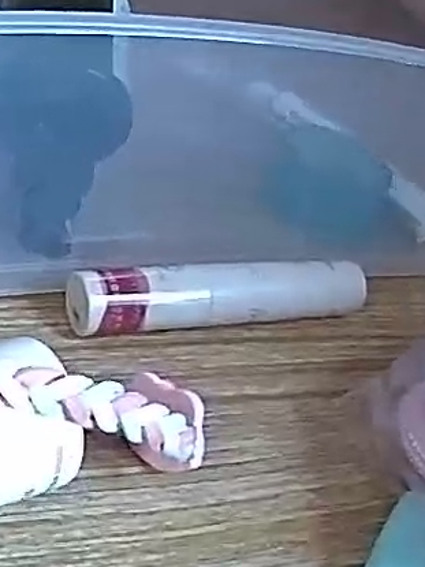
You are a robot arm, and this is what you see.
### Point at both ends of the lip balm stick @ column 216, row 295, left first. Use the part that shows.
column 66, row 308 and column 366, row 286

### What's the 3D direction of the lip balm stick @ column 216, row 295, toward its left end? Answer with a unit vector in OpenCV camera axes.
x=-0.85, y=0.07, z=-0.53

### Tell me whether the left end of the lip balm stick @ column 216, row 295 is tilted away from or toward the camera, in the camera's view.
Toward the camera

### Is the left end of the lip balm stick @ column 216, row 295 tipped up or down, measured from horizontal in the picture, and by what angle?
Down by 4 degrees

